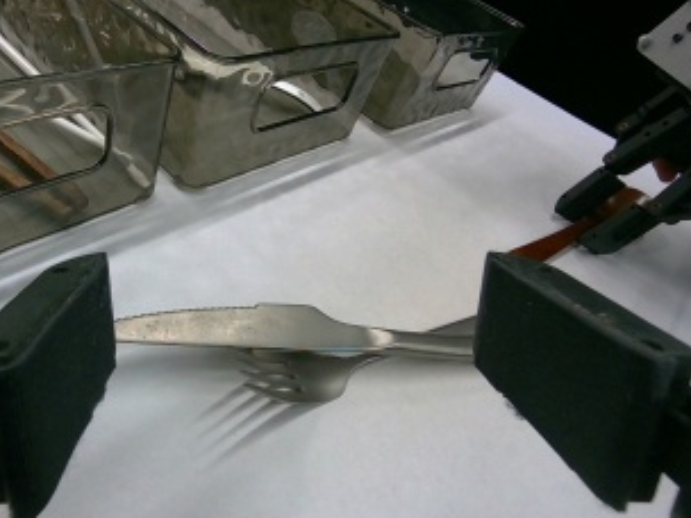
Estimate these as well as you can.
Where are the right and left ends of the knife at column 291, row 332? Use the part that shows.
column 476, row 346 and column 117, row 319
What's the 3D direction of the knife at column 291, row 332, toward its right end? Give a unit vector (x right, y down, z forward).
(0.86, 0.12, 0.50)
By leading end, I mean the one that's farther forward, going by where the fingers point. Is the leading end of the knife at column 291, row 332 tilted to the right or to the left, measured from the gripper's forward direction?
right
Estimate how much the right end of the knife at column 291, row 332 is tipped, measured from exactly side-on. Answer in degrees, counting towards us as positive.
-28
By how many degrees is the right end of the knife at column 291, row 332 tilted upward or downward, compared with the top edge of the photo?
4 degrees down
